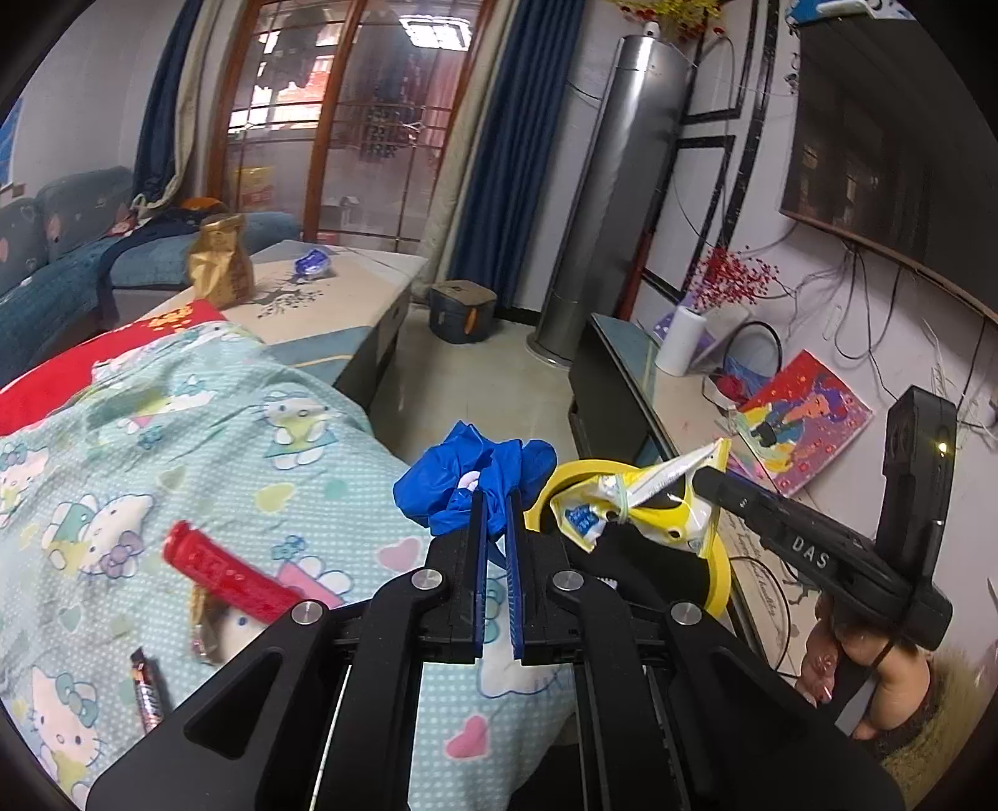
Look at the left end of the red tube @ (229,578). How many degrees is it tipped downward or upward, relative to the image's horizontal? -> Up by 34 degrees
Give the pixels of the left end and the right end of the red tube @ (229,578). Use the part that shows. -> (168,533) and (293,617)
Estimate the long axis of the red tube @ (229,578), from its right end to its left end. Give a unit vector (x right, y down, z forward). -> x=-0.75, y=-0.58, z=-0.32
